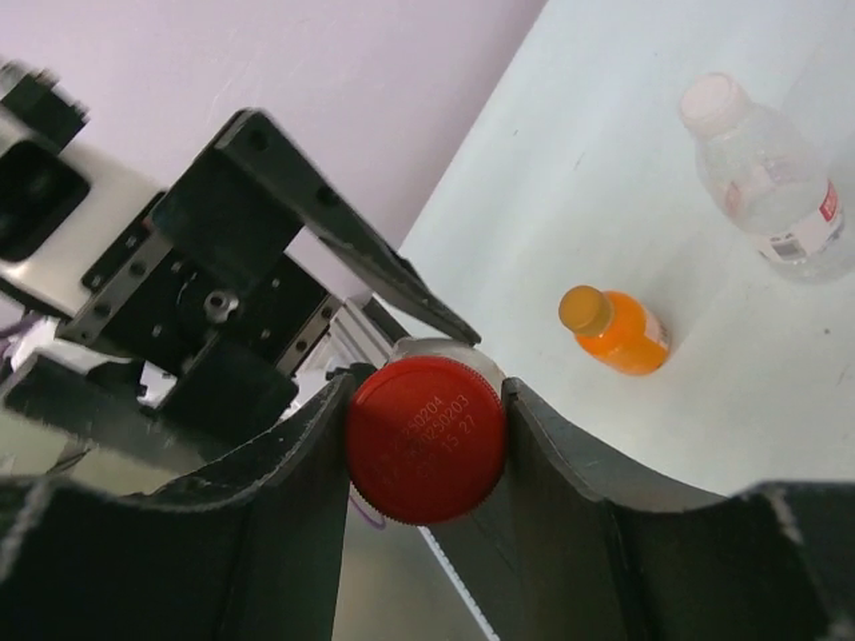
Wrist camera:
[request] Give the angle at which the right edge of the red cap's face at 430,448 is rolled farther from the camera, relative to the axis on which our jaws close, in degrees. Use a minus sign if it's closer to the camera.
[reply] -3
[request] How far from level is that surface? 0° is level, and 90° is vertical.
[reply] 47°.
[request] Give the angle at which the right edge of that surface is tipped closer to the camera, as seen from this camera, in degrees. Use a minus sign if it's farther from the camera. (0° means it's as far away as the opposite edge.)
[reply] 3
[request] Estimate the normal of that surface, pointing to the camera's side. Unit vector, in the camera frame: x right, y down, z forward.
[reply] (-0.07, -0.05, -1.00)
